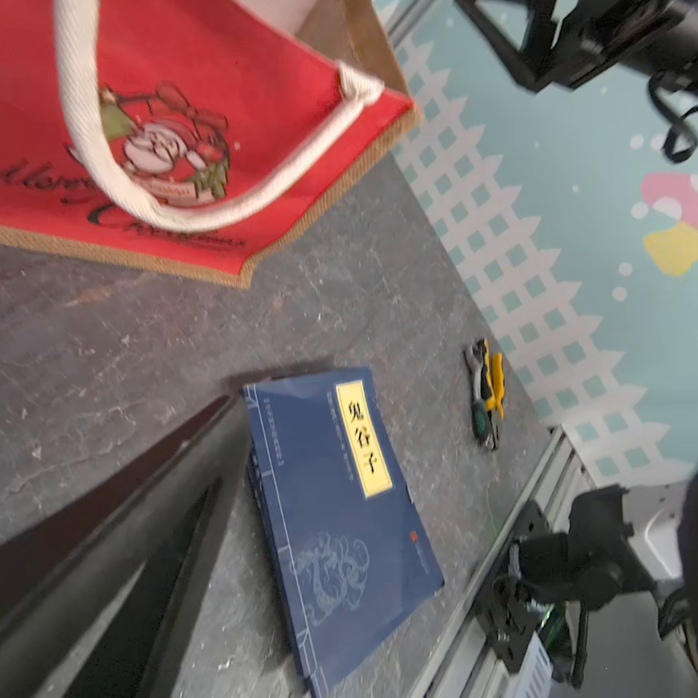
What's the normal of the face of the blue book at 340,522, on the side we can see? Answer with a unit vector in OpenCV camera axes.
(0.64, -0.37, -0.67)
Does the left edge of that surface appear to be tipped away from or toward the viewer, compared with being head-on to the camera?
toward the viewer
